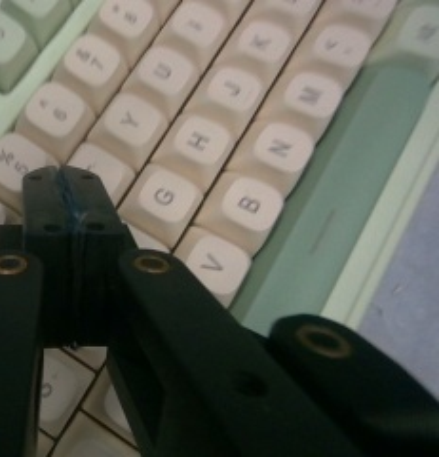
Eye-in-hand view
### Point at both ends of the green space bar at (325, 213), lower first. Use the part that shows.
(260, 333) and (405, 68)

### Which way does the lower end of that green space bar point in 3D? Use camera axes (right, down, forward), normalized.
[-0.44, 0.80, -0.41]

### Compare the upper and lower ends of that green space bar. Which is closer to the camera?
lower

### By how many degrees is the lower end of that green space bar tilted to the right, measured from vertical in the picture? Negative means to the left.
-29

